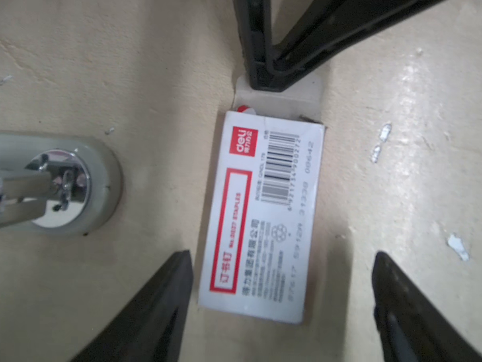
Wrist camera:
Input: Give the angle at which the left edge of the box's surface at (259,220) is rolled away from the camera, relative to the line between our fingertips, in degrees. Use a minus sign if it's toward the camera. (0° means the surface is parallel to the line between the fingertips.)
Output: 0
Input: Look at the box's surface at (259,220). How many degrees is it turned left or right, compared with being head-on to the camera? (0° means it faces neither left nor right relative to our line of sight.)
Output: 4° left.
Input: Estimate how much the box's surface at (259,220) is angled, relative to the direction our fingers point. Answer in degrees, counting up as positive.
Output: 33
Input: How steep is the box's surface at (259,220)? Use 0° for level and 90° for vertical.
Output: 1°.
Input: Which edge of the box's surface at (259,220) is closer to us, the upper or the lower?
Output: Upper.
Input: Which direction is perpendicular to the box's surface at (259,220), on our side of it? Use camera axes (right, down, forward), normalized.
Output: x=-0.13, y=0.12, z=-0.98
